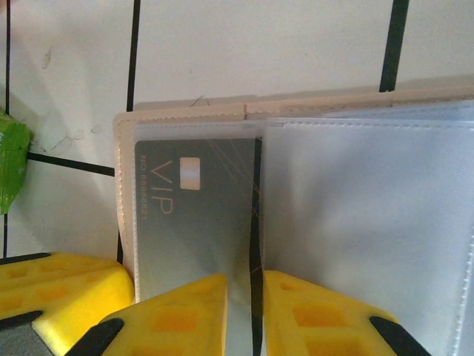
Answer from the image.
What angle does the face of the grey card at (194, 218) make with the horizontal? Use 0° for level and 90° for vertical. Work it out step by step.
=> Normal (right, down, forward): [-0.44, 0.06, -0.90]
Up: [-0.45, 0.05, -0.89]
Result: 1 degree
